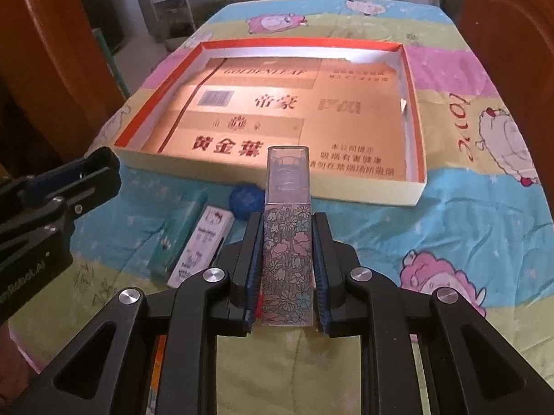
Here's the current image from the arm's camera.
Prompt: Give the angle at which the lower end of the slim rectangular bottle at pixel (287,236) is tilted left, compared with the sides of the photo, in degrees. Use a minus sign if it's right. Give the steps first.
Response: Ends: lower (286,326); upper (288,145)
Result: 1

